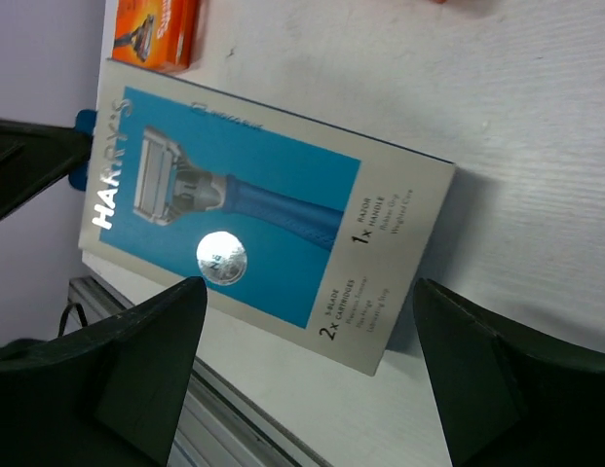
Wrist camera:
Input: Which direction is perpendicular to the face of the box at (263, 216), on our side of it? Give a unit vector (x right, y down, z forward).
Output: [-0.28, 0.17, -0.94]
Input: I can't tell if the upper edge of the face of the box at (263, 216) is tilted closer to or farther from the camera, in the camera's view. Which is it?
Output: closer
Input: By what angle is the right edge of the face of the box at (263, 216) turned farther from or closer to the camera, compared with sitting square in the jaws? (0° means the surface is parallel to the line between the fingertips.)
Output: closer by 16 degrees
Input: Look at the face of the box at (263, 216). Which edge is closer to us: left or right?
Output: right
